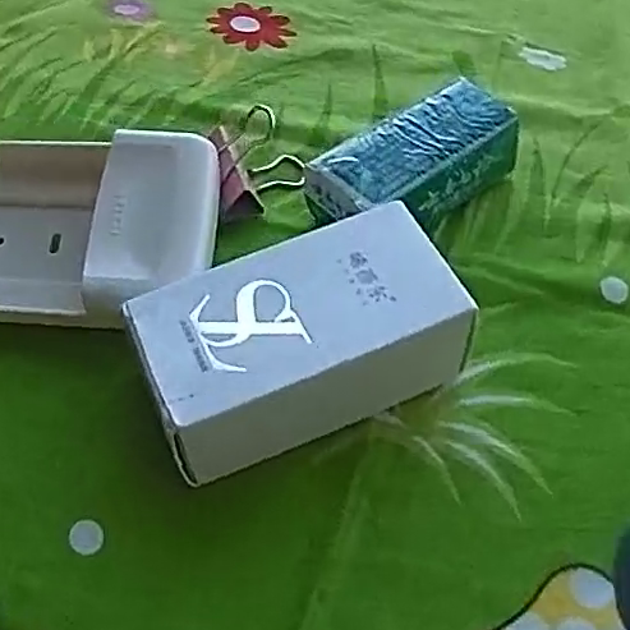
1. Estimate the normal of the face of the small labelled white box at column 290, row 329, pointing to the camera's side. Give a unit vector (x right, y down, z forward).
[-0.01, -0.56, -0.83]
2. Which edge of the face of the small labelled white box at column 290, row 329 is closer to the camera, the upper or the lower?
The lower edge.
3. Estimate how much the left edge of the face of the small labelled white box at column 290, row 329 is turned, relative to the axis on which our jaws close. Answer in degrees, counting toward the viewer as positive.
-1
